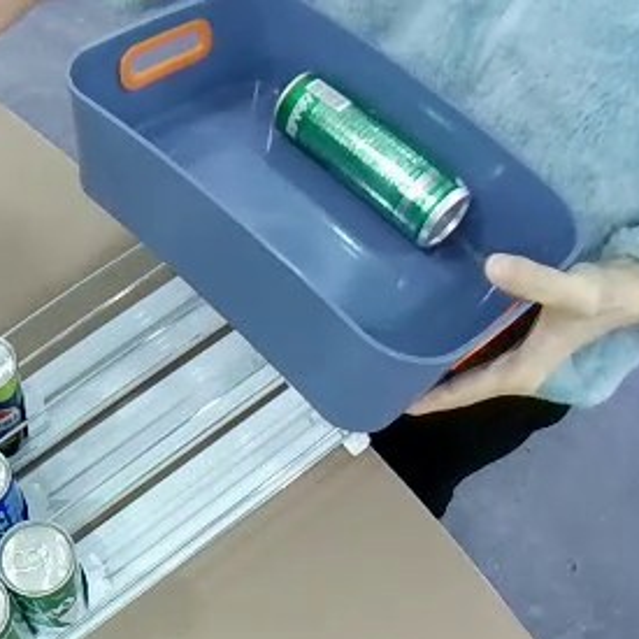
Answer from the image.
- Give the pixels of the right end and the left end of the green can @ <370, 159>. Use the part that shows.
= <456, 228> and <281, 95>
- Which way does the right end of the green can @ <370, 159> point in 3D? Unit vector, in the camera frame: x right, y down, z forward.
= (0.71, 0.64, -0.28)
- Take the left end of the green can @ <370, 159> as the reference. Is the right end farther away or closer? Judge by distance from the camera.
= closer
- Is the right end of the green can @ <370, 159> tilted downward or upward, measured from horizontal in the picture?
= down
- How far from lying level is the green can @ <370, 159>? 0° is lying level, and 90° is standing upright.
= 1°
